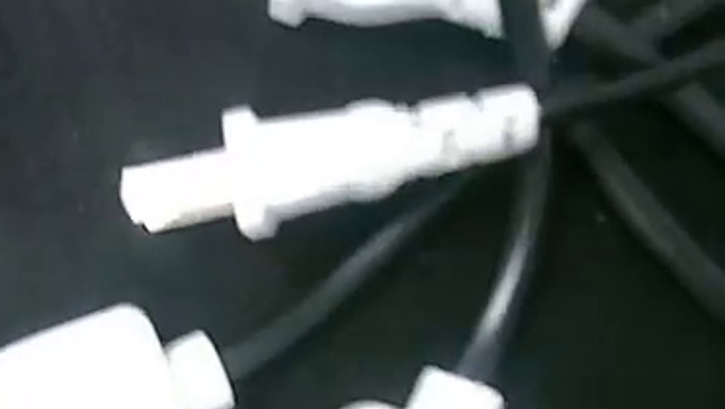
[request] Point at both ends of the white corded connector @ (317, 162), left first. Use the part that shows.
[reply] (122, 203) and (539, 115)
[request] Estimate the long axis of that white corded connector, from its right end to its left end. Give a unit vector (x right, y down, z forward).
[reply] [-0.96, 0.16, -0.24]
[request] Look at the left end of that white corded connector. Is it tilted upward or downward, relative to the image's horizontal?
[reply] Down
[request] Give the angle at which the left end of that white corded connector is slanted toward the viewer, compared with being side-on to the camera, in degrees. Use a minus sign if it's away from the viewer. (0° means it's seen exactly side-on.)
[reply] 12
